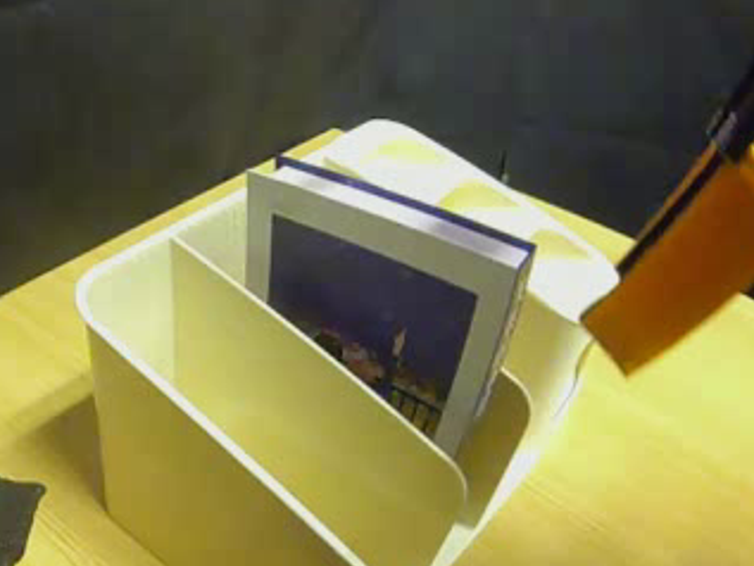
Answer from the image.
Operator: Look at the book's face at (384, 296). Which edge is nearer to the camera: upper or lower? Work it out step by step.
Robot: Normal (right, down, forward): [-0.48, 0.49, -0.73]
Result: Upper.
